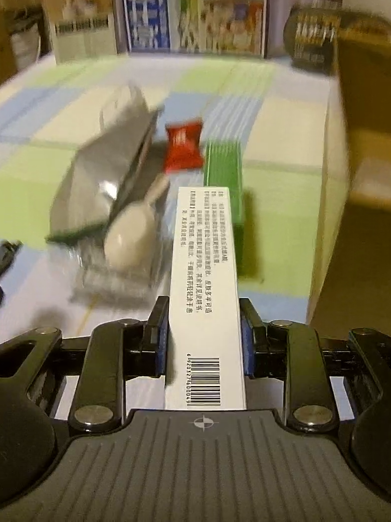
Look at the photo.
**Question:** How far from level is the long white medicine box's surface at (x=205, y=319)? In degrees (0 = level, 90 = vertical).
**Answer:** 1 degree

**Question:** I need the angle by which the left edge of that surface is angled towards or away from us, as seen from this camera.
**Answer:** 1 degree away from us

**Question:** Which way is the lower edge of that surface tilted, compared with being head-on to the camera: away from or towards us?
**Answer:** towards us

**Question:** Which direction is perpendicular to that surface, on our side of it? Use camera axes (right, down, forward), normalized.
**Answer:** (-0.03, -0.66, -0.75)

